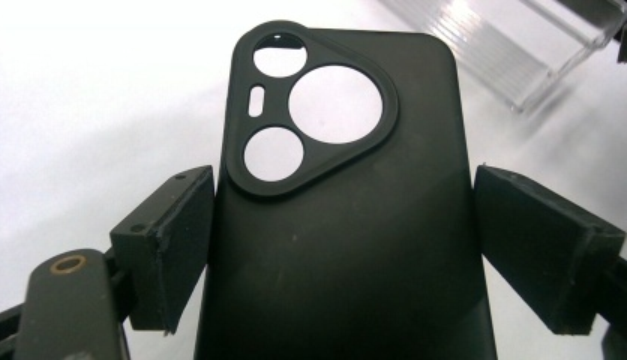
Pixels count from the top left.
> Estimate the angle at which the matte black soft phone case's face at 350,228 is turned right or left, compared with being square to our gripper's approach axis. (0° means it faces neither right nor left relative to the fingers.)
left by 1°
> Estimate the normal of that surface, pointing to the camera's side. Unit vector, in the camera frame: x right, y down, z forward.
(0.00, -0.26, -0.96)
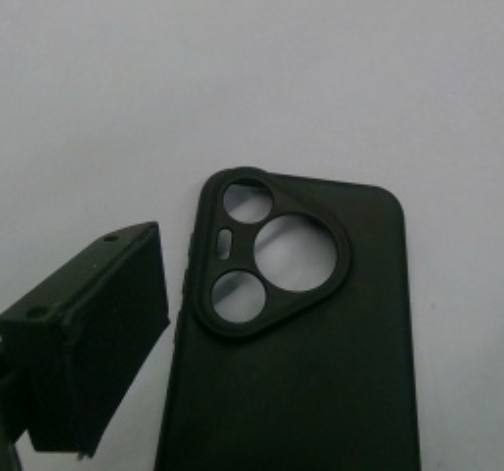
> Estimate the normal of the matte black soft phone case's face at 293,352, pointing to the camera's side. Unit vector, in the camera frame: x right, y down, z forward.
(0.04, -0.40, -0.92)
